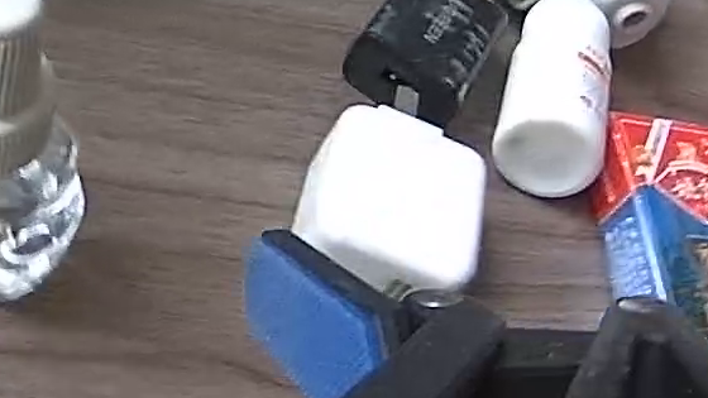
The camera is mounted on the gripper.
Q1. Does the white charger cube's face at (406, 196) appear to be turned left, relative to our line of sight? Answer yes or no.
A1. No

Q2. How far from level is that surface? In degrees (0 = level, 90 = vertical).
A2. 3°

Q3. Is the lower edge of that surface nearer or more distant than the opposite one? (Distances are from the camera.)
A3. Nearer

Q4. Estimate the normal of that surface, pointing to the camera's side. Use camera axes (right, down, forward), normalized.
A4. x=0.35, y=-0.50, z=-0.79

